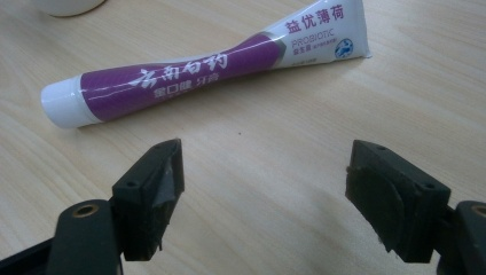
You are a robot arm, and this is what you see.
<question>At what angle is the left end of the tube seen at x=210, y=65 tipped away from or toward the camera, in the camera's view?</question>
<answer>toward by 5°</answer>
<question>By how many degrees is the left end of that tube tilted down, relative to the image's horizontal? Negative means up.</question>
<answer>16</answer>
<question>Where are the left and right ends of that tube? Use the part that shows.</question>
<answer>x=46, y=114 and x=366, y=20</answer>
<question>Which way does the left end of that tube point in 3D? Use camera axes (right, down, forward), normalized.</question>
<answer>x=-0.95, y=0.31, z=-0.10</answer>
